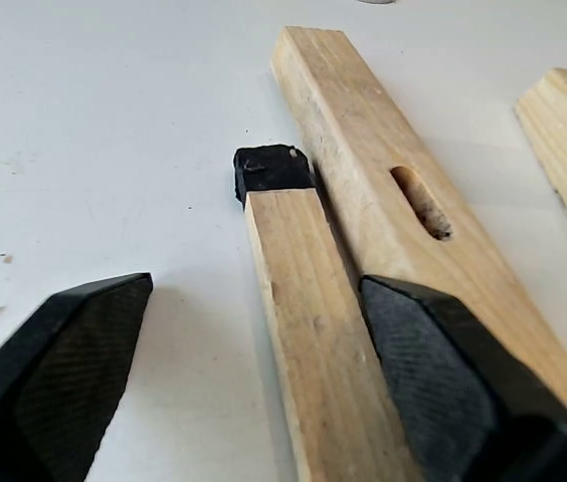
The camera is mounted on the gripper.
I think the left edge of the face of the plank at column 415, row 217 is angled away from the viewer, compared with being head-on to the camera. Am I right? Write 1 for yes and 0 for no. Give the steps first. Normal (right, down, forward): [0.20, -0.53, -0.82]
Result: 0
